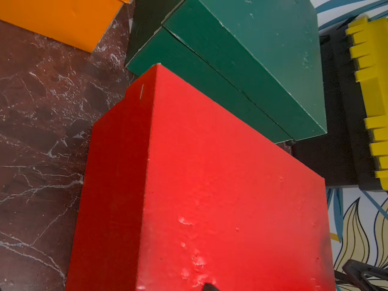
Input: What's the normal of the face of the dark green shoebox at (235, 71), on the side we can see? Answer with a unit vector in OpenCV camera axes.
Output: [-0.06, 0.91, -0.42]
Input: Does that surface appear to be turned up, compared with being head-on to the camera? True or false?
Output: false
